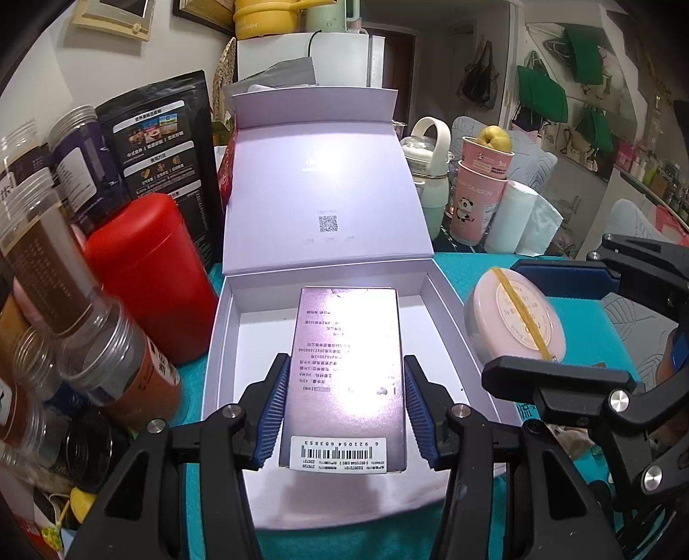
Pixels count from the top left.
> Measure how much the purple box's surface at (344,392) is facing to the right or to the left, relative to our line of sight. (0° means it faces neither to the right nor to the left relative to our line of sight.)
1° right
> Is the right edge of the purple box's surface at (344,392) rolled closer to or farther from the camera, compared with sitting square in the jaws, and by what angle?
1° closer
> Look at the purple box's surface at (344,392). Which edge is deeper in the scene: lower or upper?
Upper
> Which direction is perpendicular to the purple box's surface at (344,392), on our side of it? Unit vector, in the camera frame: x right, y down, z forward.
(0.01, -0.63, -0.77)
